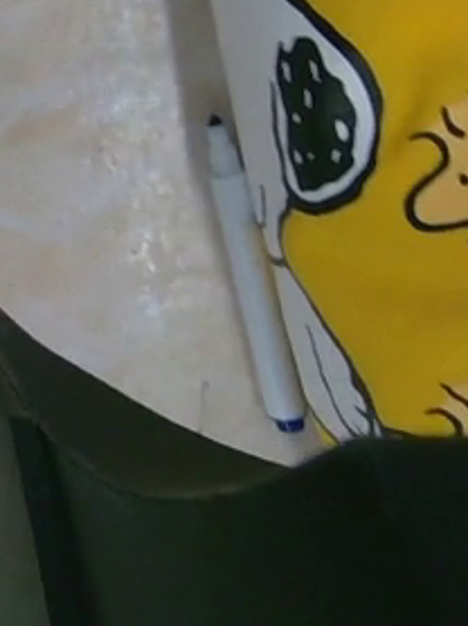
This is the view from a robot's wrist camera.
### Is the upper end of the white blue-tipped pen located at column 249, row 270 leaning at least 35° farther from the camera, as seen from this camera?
no

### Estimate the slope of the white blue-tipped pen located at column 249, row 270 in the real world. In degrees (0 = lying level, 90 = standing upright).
3°

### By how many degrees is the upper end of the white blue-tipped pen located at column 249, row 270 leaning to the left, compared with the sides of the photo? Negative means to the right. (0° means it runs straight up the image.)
14

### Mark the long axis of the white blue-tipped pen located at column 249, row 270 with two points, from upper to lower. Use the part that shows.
column 211, row 118 and column 289, row 432

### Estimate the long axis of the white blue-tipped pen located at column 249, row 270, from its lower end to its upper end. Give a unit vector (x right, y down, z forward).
[-0.19, -0.91, -0.37]

